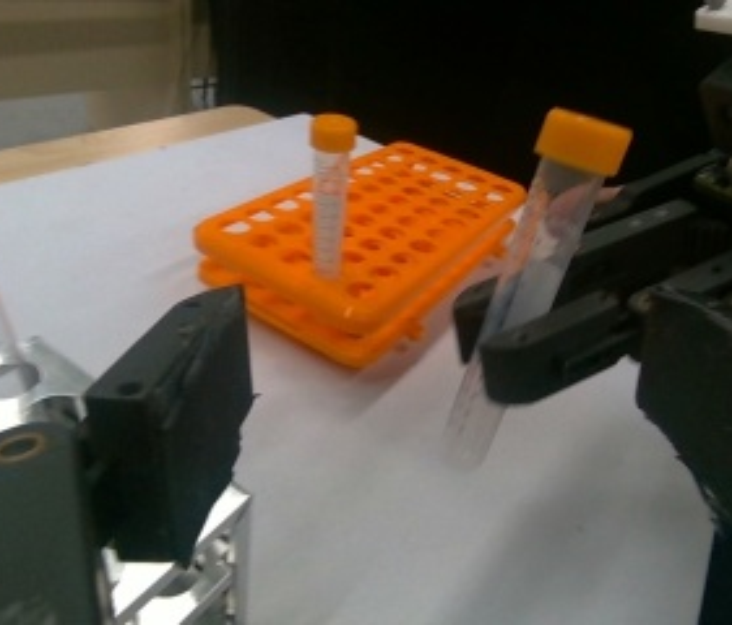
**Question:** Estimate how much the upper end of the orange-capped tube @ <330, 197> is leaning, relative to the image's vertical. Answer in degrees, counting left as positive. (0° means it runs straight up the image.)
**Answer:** -2

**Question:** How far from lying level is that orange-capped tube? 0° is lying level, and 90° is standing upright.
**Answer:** 84 degrees

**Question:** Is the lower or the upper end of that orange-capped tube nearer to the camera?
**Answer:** The upper end

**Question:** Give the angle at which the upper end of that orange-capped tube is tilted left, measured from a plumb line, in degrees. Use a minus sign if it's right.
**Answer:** 5

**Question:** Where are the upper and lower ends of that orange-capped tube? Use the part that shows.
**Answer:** <333, 113> and <327, 276>

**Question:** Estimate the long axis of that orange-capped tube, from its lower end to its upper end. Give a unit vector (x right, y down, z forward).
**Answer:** [0.07, -0.77, -0.64]

